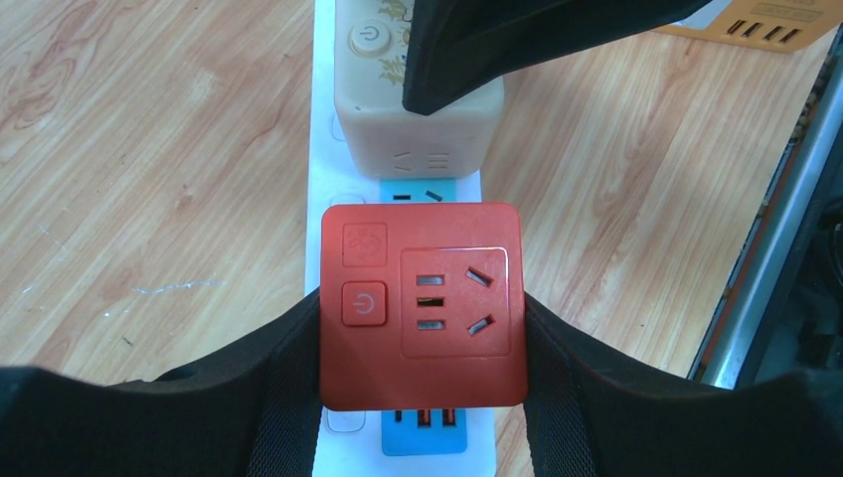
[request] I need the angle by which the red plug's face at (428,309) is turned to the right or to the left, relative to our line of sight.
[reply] 2° to the right
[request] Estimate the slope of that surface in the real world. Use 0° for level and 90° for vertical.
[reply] 6°
